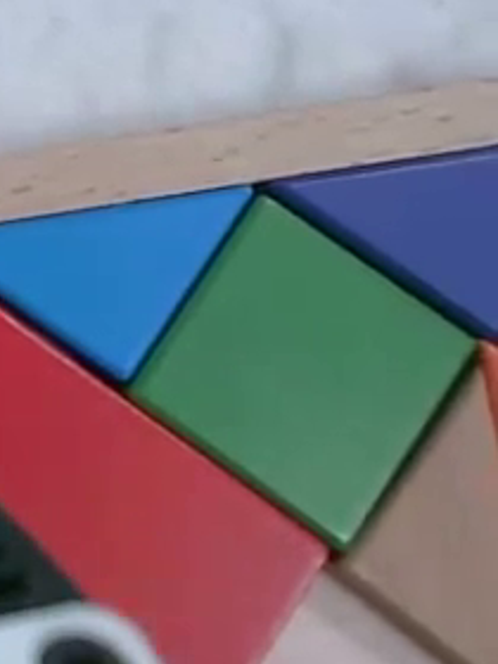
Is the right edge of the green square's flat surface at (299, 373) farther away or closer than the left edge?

Farther away.

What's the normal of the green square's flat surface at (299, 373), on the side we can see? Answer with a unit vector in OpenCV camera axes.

[0.38, 0.00, -0.92]

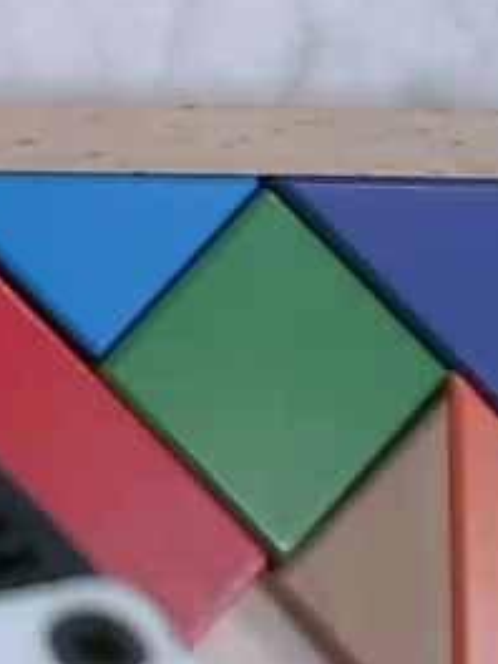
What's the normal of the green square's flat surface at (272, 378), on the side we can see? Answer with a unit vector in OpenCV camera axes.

[0.46, 0.07, -0.88]

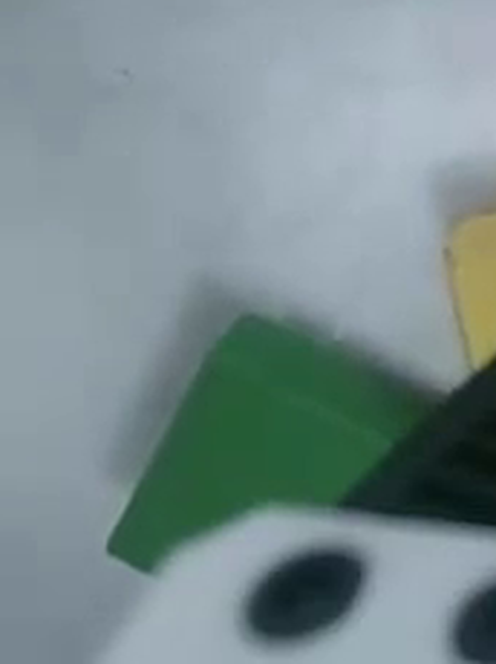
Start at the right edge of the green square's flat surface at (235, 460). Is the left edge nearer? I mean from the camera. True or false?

False.

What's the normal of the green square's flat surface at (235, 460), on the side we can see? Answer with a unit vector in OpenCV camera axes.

[-0.40, 0.54, -0.74]

